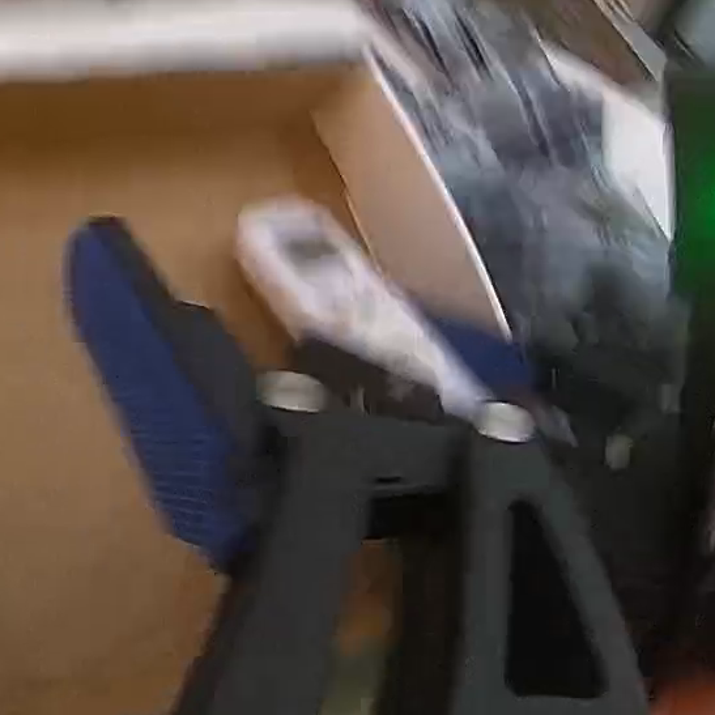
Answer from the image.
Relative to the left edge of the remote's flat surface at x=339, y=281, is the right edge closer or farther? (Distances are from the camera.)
farther
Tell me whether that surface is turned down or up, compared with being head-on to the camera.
up
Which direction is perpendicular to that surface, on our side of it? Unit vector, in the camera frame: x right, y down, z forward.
(0.42, -0.67, -0.61)
